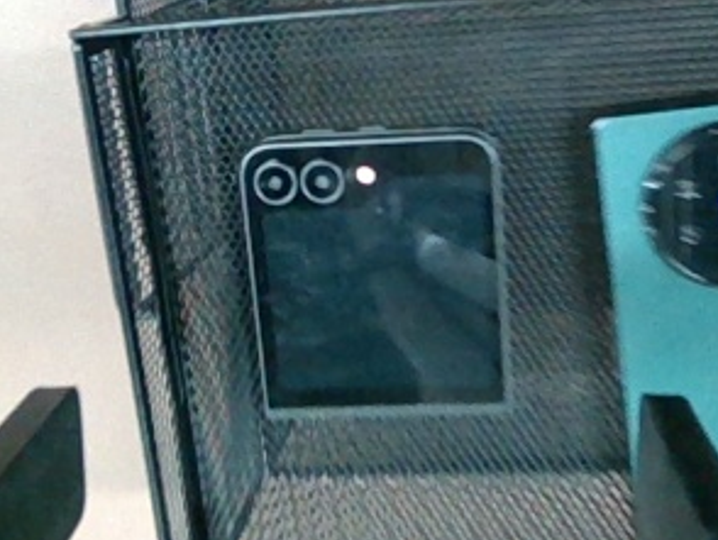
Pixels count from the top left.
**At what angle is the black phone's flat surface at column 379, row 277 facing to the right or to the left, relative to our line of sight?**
7° left

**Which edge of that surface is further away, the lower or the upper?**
Lower

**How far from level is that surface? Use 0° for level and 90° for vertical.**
2°

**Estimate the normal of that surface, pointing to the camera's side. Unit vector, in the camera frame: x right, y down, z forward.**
[-0.14, 0.41, -0.90]

